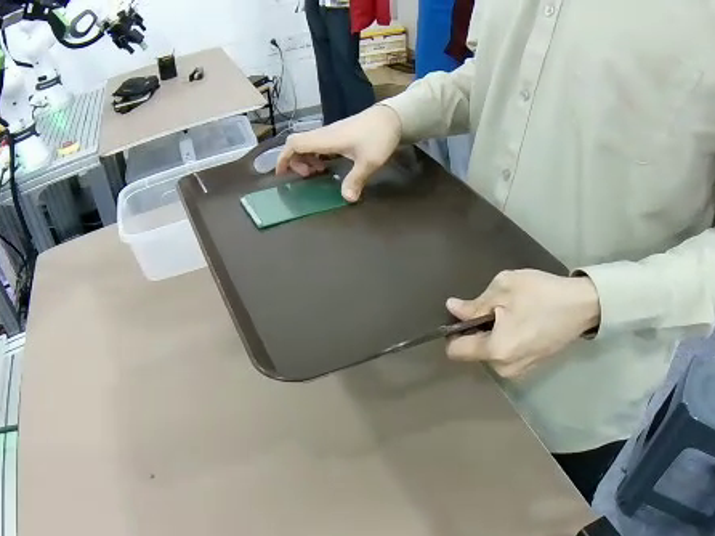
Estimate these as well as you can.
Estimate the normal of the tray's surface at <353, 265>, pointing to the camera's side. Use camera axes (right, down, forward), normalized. (0.00, -0.81, -0.58)
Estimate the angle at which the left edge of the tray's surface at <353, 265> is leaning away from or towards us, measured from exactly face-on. 0 degrees
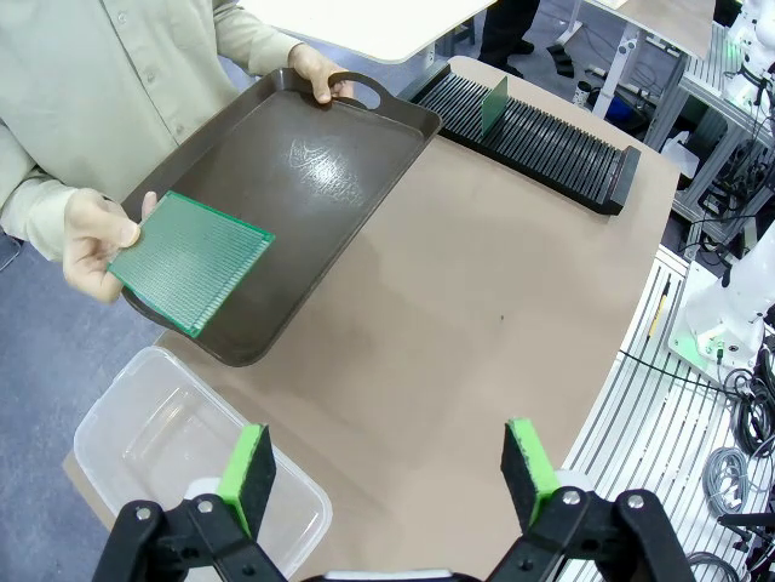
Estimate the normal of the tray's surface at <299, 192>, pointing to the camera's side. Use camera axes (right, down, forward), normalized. (-0.02, -0.45, -0.89)
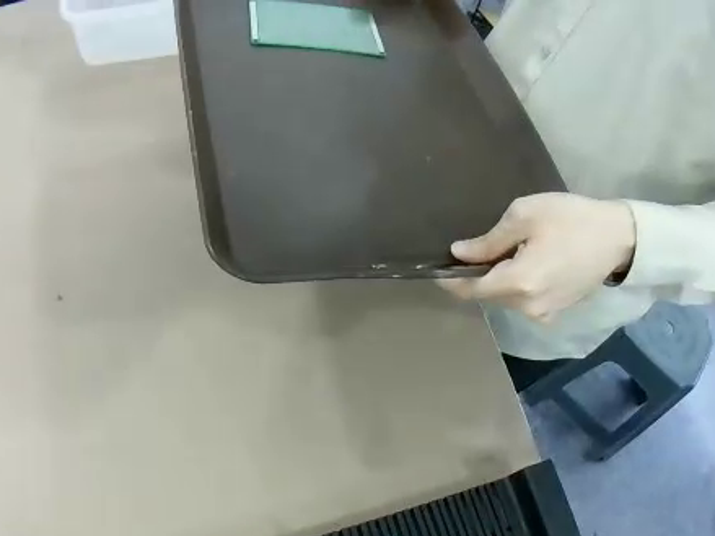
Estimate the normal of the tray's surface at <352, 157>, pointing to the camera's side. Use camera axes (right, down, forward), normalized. (0.29, -0.53, -0.79)
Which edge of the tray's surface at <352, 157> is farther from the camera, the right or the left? right
